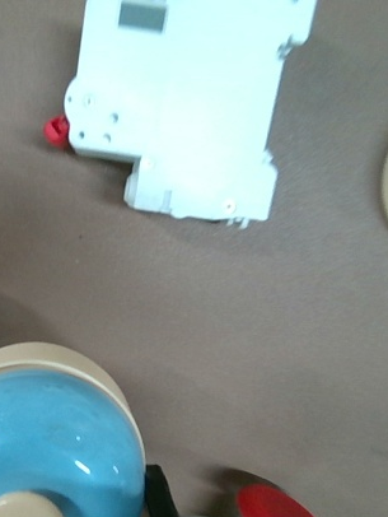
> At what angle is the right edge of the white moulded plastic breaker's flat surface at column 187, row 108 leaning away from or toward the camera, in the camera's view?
10° away
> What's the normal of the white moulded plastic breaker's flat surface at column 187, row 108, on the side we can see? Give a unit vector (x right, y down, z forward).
(0.19, 0.14, -0.97)
